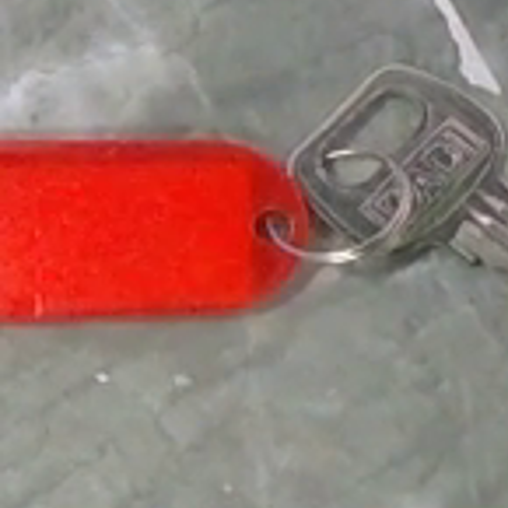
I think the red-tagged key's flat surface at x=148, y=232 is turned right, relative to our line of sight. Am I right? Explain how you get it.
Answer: Normal (right, down, forward): (-0.11, -0.10, -0.99)
Result: No
